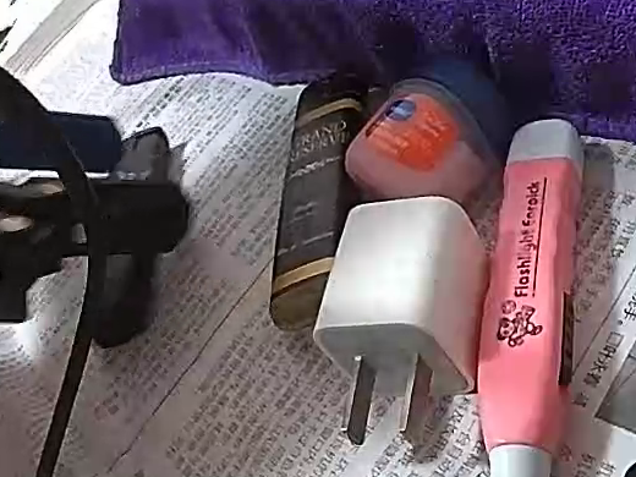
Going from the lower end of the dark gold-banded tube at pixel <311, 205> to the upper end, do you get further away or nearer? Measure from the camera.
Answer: Further away.
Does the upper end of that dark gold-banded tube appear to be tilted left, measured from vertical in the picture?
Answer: No.
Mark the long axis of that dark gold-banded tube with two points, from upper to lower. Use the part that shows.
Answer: <335, 81> and <296, 331>
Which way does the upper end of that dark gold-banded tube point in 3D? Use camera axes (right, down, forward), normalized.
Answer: [0.10, -0.74, 0.67]
